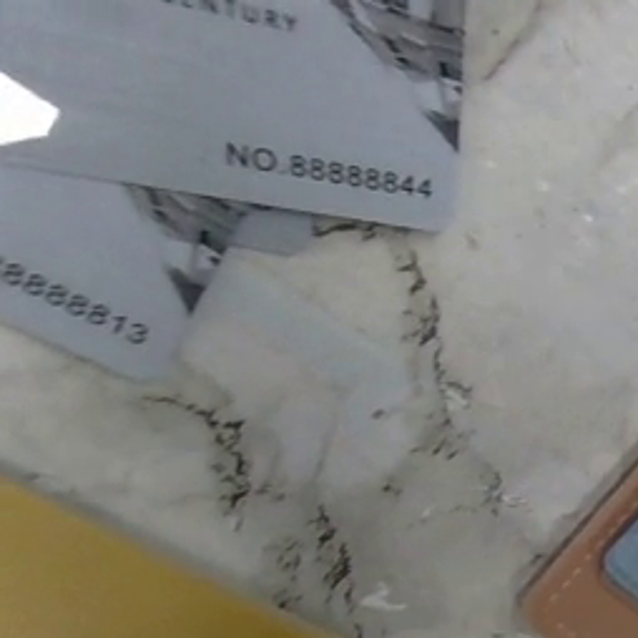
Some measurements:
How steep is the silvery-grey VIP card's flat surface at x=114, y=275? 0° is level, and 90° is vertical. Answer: 2°
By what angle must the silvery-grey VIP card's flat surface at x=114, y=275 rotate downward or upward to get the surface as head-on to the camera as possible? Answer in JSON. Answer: {"turn": "up", "degrees": 10}
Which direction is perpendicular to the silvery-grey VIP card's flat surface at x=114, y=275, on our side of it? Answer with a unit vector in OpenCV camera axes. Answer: (0.06, 0.20, -0.98)
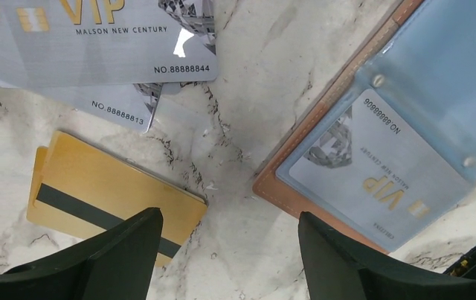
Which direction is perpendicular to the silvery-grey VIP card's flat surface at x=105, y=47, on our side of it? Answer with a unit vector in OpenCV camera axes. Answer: (0.01, 0.39, -0.92)
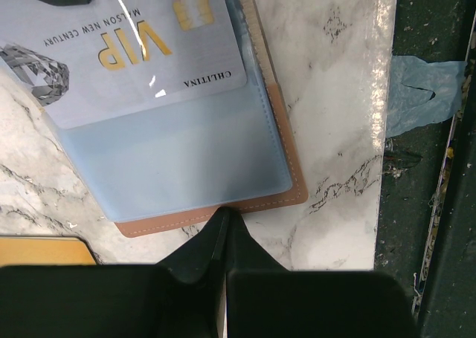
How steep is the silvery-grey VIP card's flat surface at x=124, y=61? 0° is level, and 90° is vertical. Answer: 6°
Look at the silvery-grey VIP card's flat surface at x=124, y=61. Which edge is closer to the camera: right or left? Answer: right
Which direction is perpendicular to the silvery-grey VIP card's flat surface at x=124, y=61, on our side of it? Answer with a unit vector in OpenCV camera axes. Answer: (-0.09, 0.59, -0.80)
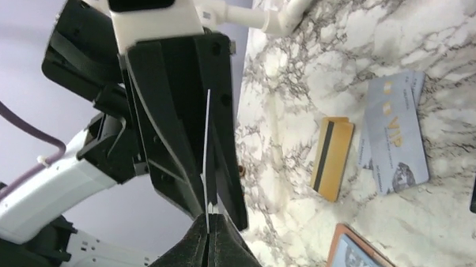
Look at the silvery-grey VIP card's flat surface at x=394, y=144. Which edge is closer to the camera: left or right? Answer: right
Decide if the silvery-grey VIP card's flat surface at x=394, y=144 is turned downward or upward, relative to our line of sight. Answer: up
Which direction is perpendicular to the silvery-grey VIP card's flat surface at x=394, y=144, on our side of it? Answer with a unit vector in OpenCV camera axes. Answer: (-0.95, -0.12, -0.27)
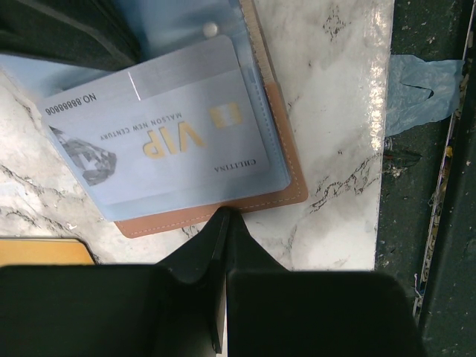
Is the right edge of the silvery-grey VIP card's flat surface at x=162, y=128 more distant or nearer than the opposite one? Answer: nearer
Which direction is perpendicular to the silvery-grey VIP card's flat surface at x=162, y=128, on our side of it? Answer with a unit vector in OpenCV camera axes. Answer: (-0.10, 0.53, -0.84)
